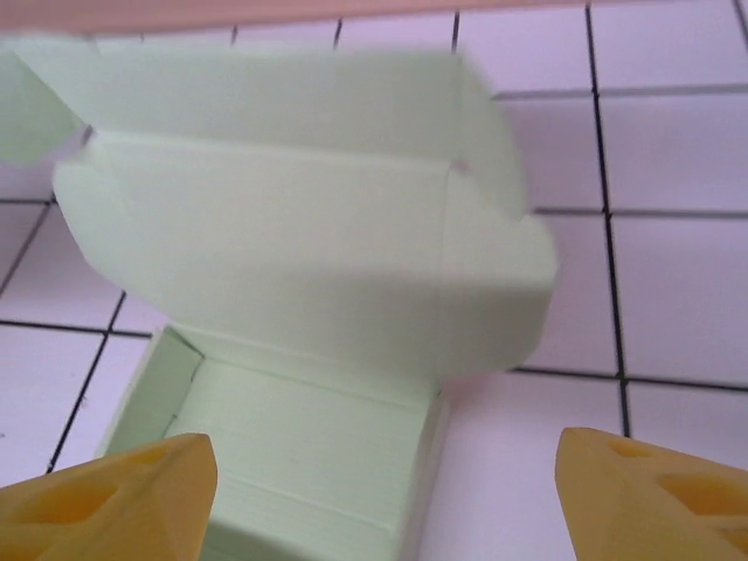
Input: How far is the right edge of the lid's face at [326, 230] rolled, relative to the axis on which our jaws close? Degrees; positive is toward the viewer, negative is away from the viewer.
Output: 17
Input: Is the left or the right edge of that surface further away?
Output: left
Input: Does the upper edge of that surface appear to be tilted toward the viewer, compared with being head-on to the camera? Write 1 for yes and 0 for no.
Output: 1
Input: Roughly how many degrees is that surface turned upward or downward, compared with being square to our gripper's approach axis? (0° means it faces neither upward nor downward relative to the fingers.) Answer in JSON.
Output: {"direction": "down", "degrees": 13}
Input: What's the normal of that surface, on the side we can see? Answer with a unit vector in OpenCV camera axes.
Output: [-0.30, 0.61, -0.74]
